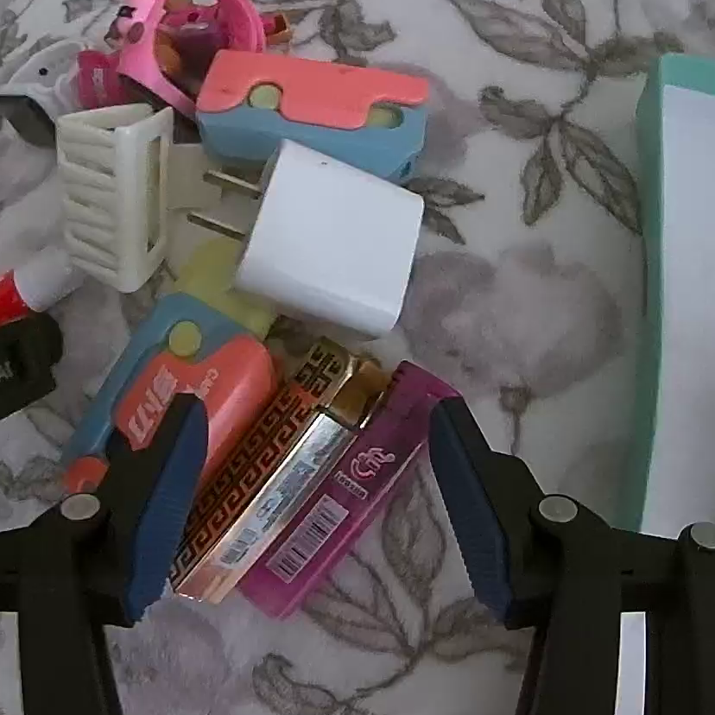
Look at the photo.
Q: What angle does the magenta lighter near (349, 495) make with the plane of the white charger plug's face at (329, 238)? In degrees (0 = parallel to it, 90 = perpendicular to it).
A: 8 deg
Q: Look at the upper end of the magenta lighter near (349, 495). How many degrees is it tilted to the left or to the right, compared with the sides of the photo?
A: 36 deg right
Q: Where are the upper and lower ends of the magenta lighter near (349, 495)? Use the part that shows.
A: (432, 374) and (260, 609)
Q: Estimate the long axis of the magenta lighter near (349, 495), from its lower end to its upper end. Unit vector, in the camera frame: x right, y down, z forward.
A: (0.56, -0.83, 0.09)
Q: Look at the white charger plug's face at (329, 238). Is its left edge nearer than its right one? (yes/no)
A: yes
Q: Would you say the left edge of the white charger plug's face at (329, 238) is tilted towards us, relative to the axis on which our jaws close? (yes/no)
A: yes
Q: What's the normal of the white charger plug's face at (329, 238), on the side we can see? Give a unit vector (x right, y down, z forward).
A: (0.38, -0.01, -0.92)
